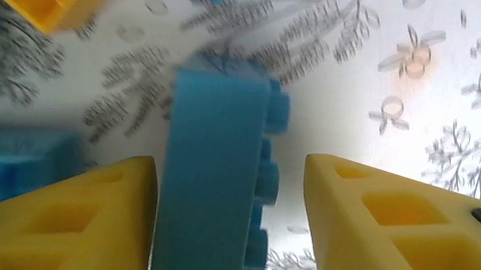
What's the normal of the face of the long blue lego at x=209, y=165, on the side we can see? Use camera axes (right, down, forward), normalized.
x=0.02, y=0.23, z=-0.97
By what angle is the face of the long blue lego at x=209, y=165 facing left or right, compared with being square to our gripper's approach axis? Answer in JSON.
{"direction": "left", "degrees": 1}
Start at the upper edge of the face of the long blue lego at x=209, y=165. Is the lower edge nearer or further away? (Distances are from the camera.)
further away
